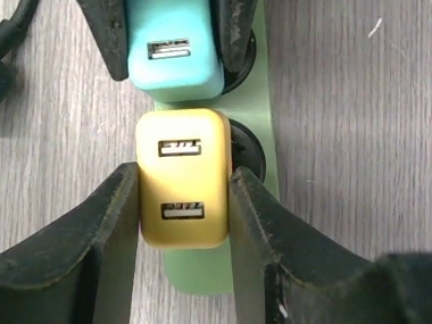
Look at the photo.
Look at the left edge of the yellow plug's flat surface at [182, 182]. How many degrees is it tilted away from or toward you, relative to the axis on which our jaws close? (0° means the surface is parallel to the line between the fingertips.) away by 3°
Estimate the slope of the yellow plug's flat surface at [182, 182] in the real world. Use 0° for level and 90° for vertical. 2°
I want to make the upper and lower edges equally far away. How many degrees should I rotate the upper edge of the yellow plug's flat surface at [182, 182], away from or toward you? turn it away from me by 4°
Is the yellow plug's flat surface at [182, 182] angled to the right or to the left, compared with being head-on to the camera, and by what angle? left by 4°
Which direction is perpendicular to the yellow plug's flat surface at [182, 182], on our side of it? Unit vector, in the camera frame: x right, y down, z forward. (0.00, 0.03, -1.00)
